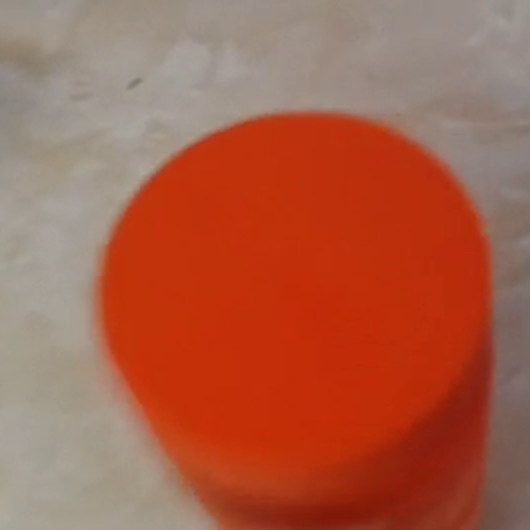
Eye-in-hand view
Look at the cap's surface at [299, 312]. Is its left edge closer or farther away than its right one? Farther away
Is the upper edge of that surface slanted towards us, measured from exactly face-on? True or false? False
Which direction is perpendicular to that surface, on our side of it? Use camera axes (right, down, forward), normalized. [-0.16, -0.49, -0.86]
